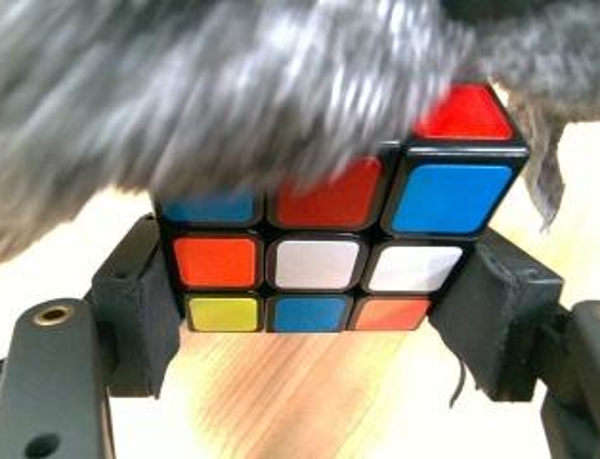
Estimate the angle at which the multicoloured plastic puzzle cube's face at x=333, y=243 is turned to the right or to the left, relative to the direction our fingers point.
2° right.

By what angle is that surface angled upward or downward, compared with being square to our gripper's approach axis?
26° down.

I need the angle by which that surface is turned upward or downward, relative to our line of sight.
46° down.

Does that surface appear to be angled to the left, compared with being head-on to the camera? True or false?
False.

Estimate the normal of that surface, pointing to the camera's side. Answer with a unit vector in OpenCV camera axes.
[0.09, 0.68, -0.72]

